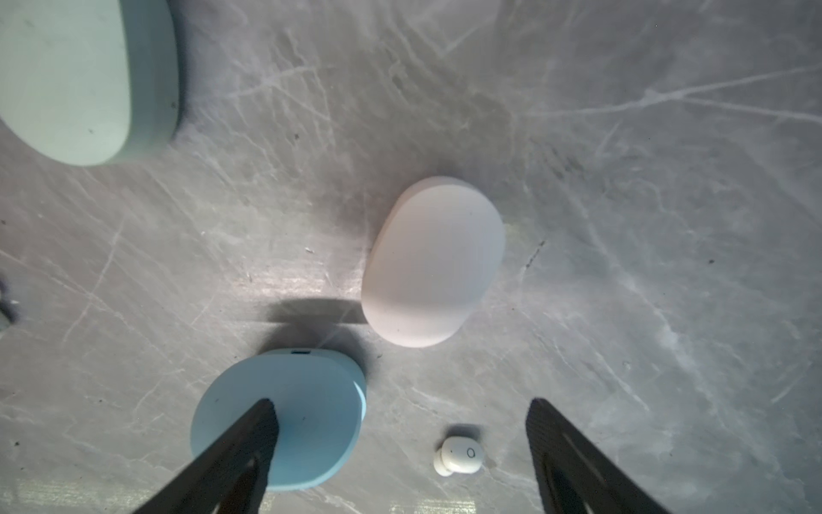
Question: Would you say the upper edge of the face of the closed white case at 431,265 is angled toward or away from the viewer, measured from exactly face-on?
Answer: toward

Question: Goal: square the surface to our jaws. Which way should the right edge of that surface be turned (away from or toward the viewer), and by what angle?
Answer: turn it 1 deg away from the viewer

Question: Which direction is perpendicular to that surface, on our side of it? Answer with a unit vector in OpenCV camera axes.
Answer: [0.03, 0.39, -0.92]

